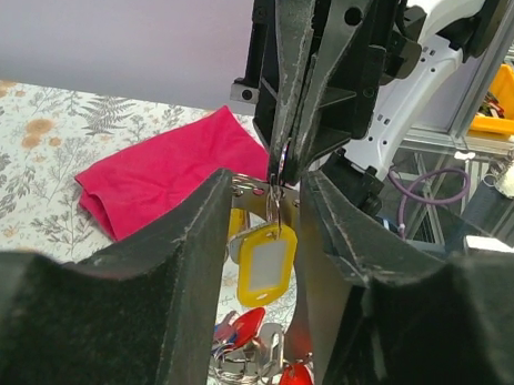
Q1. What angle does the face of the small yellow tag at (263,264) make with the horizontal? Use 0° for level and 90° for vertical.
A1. 82 degrees

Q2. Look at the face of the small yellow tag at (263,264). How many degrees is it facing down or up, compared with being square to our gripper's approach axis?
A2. up by 18 degrees

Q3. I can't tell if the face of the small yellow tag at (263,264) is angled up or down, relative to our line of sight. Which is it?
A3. down

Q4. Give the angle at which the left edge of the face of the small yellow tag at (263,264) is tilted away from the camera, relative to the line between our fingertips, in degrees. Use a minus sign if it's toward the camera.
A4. -7

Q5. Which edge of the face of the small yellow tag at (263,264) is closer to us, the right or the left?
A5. left

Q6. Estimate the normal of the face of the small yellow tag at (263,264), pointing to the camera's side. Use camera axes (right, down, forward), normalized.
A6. [0.10, 0.65, -0.75]

